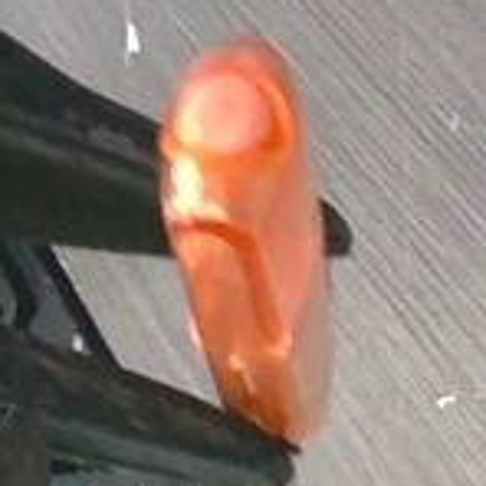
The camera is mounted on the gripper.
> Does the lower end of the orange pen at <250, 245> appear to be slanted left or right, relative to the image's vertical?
right
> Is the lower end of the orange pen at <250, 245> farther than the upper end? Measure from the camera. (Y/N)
Y
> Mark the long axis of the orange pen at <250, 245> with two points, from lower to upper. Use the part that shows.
<286, 444> and <213, 44>
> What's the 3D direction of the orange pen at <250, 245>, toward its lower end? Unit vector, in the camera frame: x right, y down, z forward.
x=0.11, y=0.60, z=0.79
